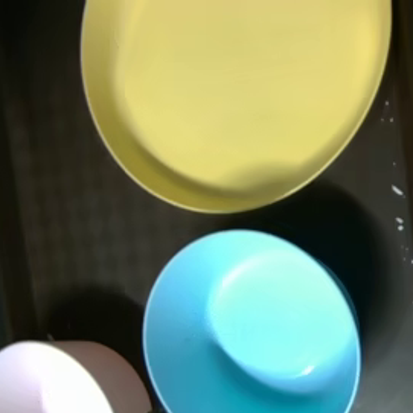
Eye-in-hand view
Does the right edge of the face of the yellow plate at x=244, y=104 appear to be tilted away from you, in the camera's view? nope
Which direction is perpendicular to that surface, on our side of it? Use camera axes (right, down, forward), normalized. x=-0.53, y=0.01, z=-0.85
